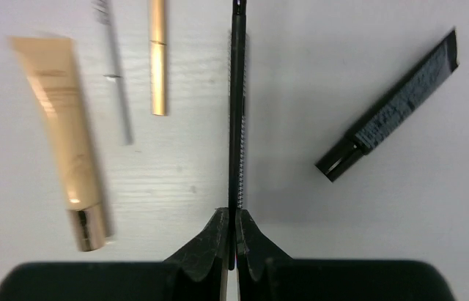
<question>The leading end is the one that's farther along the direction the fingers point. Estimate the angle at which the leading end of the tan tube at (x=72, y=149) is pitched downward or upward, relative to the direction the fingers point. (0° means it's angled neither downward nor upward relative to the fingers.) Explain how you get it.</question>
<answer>Ends: upper (x=44, y=36); lower (x=98, y=248)
Axis, lower to upper (right, down, forward): (-0.12, -0.98, -0.15)
Fingers: (0.00, -0.70, 0.72)
Result: upward by 55 degrees</answer>
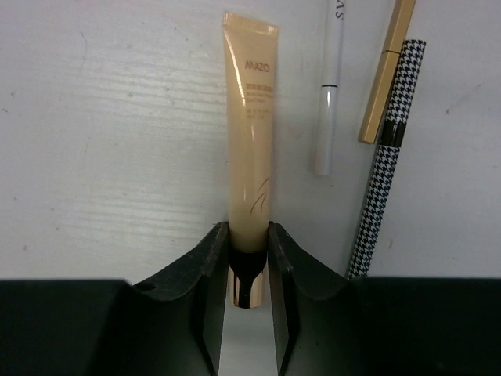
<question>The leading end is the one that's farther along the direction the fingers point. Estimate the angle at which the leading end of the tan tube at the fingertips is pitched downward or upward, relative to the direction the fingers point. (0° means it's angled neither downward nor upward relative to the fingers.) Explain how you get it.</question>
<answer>Ends: upper (x=251, y=12); lower (x=248, y=252)
Axis, lower to upper (right, down, forward): (0.01, -0.99, -0.12)
Fingers: (0.00, -0.76, 0.65)
Result: upward by 48 degrees</answer>
